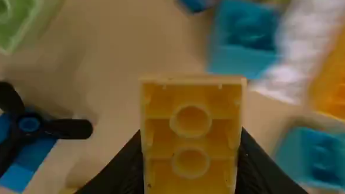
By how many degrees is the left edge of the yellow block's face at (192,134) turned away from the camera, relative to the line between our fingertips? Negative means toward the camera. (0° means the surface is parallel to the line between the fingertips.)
-1
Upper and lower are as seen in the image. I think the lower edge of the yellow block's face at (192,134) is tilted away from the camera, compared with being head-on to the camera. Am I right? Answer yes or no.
Yes
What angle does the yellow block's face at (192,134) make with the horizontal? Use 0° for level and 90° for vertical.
4°
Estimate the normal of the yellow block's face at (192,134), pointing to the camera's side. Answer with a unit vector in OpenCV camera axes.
x=-0.04, y=0.47, z=-0.88
